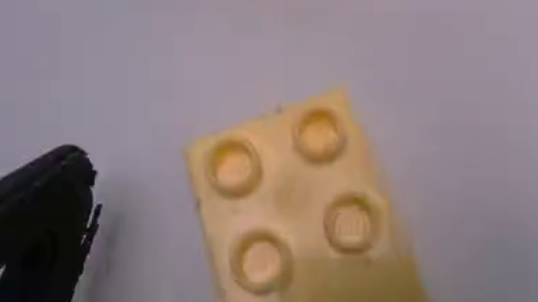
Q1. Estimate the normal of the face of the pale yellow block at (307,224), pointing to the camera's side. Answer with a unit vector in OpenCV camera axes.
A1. (-0.07, -0.22, -0.97)

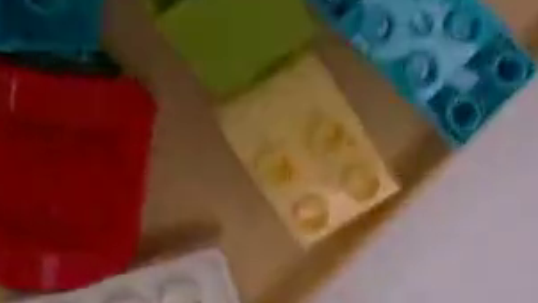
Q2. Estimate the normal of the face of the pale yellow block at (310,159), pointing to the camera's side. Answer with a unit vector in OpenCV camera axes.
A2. (-0.05, 0.25, -0.97)

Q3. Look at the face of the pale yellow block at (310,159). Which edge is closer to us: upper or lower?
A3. upper

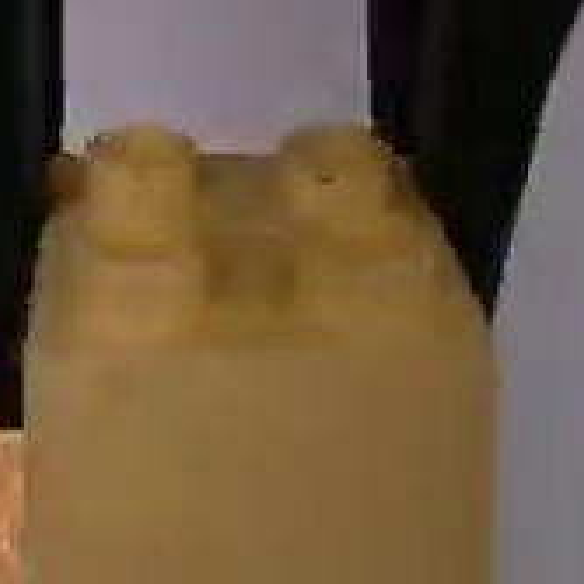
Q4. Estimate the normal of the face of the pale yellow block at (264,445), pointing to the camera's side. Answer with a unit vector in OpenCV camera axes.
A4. (0.09, 0.50, -0.86)

